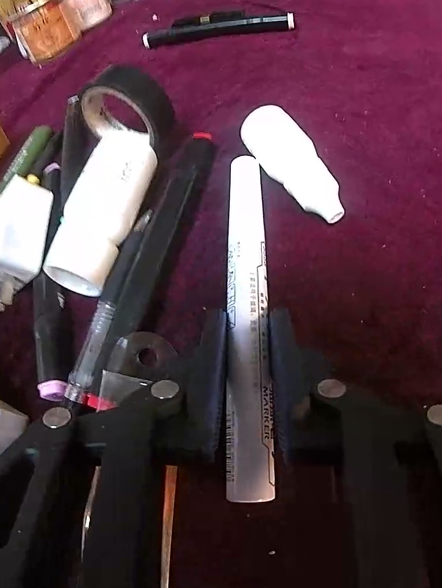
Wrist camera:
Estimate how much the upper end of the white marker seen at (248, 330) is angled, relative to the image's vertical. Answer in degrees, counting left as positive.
1
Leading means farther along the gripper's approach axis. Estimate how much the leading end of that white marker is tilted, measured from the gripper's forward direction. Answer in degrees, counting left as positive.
1
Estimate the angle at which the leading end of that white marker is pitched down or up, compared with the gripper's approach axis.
Up by 34 deg.
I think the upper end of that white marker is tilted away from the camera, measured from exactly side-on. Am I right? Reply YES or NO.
YES
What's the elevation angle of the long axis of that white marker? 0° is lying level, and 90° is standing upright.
4 deg.
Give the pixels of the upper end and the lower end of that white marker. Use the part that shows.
(244, 156) and (252, 502)
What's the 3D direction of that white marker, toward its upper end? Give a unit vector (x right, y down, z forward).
[0.02, -0.87, 0.50]
